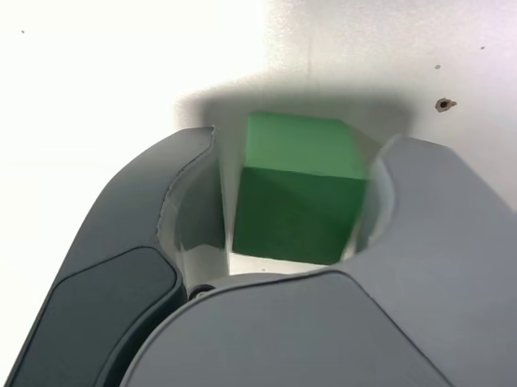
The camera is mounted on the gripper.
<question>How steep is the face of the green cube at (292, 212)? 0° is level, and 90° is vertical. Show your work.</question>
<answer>Normal (right, down, forward): (-0.07, 0.51, -0.86)
Up: (-0.02, 0.62, -0.78)
Result: 8 degrees</answer>
